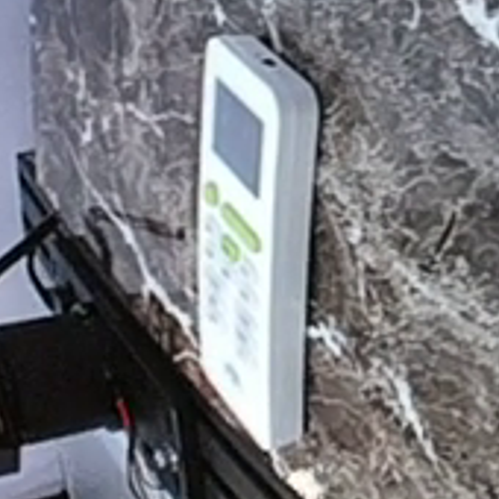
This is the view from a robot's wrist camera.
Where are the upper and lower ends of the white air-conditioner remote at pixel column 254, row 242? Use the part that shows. column 268, row 38 and column 253, row 447
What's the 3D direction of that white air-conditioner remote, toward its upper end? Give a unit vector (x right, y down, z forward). [0.05, -0.86, -0.51]
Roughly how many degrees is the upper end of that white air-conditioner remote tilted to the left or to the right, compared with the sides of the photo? to the right by 2 deg
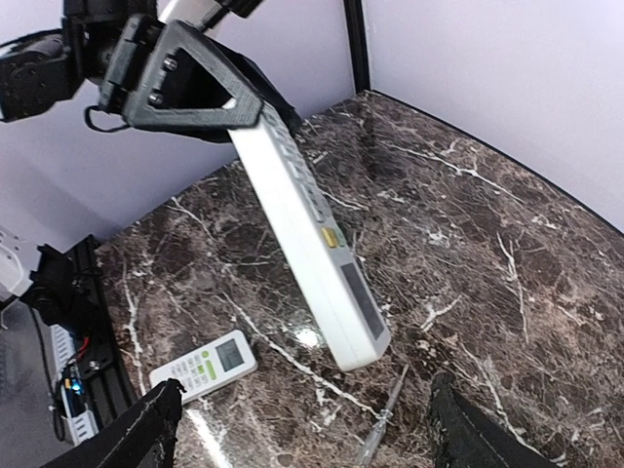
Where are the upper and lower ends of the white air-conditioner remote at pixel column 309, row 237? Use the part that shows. column 248, row 113 and column 369, row 362
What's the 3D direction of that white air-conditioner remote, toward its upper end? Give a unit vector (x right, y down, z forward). [-0.43, -0.88, 0.21]
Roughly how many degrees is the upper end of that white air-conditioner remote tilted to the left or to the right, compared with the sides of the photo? to the left by 26 deg
